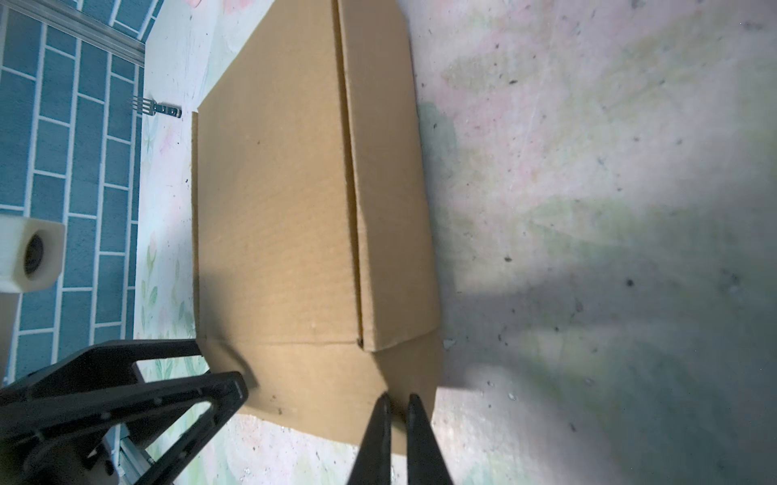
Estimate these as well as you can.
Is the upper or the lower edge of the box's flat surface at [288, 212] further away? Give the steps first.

Normal (right, down, forward): [-0.63, -0.08, -0.78]
Result: the upper edge

